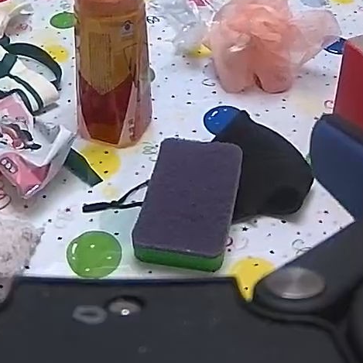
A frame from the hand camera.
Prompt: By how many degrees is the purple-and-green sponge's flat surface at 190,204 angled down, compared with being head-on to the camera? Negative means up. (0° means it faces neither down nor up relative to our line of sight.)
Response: -36

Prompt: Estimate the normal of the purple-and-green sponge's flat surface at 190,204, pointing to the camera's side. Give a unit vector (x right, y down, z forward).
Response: (-0.03, -0.62, -0.79)

